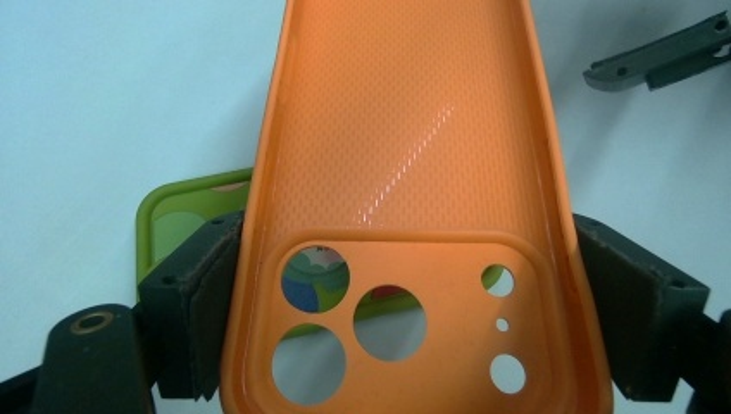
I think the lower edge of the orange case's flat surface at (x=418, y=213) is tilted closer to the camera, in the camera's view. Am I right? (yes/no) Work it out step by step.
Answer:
Normal (right, down, forward): (-0.04, -0.41, -0.91)
Result: yes
